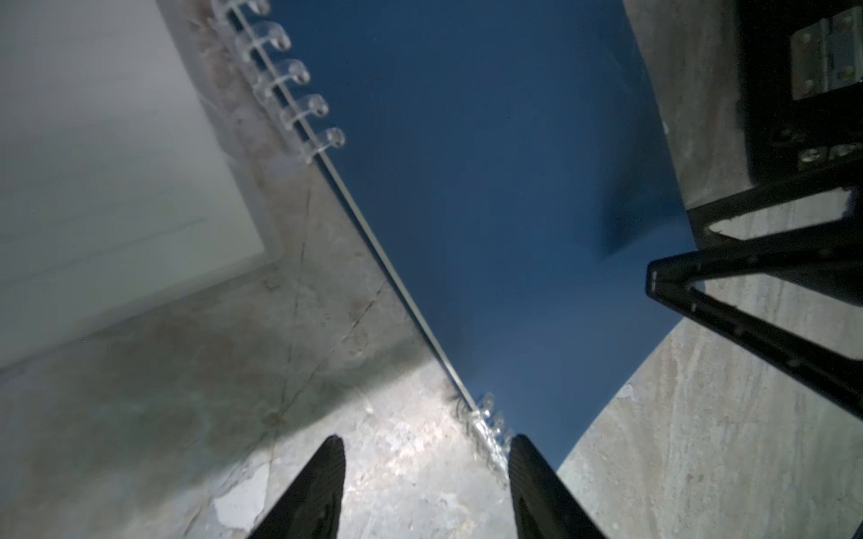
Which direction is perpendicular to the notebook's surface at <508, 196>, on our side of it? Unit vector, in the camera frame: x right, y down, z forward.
x=0.37, y=0.09, z=-0.93
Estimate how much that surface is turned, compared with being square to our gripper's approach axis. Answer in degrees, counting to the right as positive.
22
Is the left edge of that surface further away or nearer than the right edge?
Nearer.
